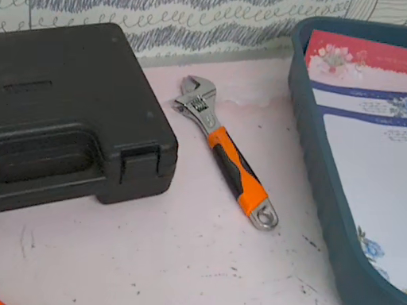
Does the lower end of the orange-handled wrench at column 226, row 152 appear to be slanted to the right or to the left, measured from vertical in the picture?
to the right
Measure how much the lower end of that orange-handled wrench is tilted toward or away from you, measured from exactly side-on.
toward me by 39°
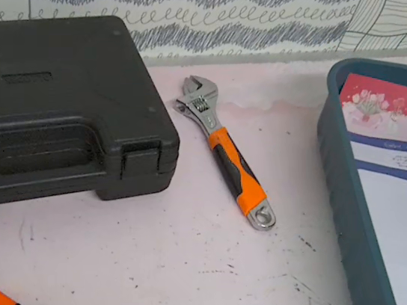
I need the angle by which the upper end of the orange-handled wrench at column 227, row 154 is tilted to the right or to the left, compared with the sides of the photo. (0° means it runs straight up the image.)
to the left by 28°
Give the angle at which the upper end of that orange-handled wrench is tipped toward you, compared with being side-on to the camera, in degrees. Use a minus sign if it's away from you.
-39
